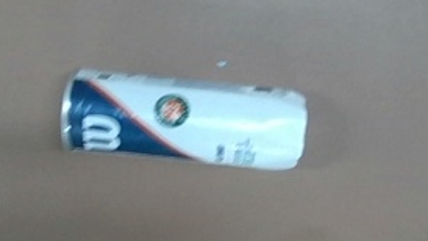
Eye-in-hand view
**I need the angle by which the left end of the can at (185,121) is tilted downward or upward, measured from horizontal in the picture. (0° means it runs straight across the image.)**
8° upward

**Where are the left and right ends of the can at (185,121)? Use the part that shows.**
(62,103) and (305,139)

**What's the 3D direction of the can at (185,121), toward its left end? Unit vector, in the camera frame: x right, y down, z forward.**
[-0.99, -0.14, -0.02]

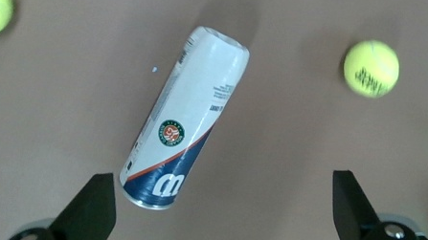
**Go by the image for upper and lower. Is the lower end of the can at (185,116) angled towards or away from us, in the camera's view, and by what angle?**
19° away from us

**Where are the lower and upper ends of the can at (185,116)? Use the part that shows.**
(138,205) and (227,36)

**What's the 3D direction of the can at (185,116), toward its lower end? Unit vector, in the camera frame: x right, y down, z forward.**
[-0.46, 0.84, 0.29]

